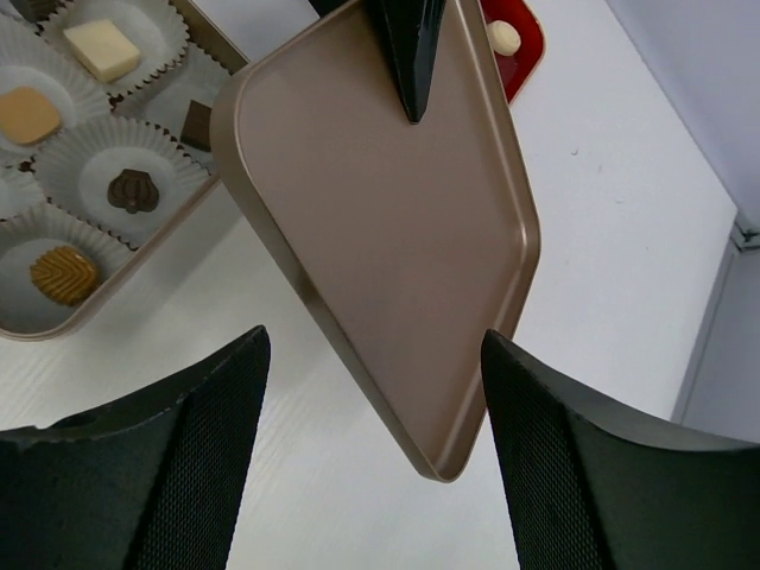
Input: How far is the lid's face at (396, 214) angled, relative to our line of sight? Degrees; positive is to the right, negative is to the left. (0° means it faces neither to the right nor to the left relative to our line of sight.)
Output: 56
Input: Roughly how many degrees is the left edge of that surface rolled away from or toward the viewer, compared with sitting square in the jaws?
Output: Toward by 54°.
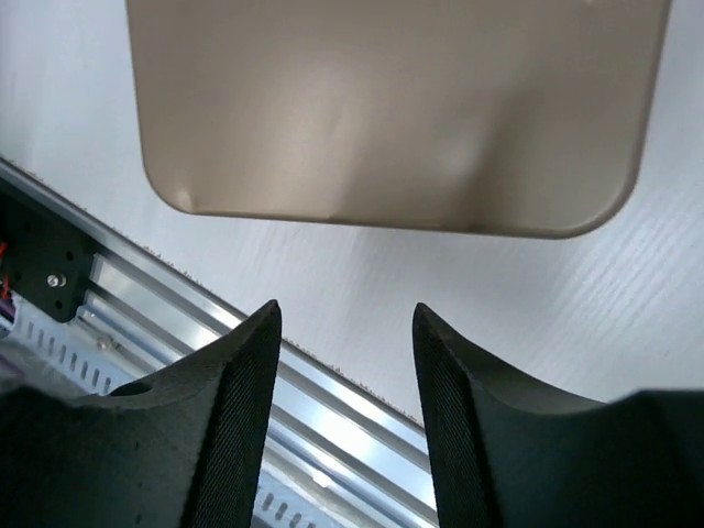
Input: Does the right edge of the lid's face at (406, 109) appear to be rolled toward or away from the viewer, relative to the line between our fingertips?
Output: Toward.
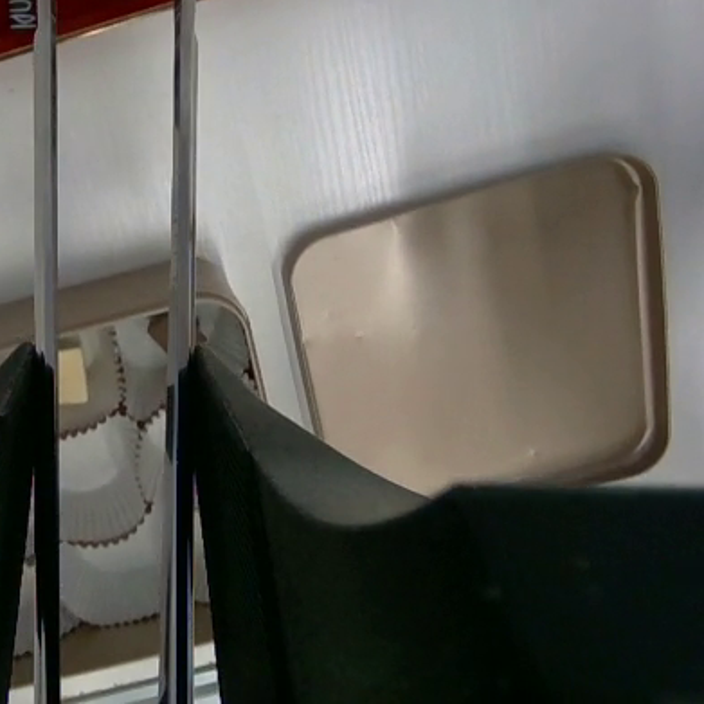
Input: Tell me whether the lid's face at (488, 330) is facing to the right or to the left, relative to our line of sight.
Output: Right.
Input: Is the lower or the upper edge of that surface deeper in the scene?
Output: Lower.
